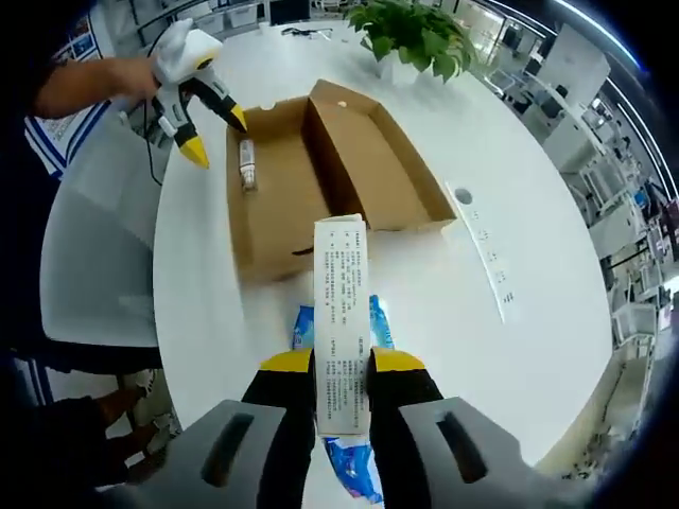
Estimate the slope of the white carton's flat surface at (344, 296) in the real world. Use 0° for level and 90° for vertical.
8°.
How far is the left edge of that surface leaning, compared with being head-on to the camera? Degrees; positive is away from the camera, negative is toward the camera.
3
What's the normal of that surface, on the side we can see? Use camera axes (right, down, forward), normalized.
[-0.07, -0.28, -0.96]
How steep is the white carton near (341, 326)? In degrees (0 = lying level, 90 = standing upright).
2°.
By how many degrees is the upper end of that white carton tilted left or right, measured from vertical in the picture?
1° left.
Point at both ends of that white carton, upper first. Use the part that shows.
(340, 214) and (342, 436)
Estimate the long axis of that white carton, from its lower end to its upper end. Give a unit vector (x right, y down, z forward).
[-0.01, -0.95, 0.31]
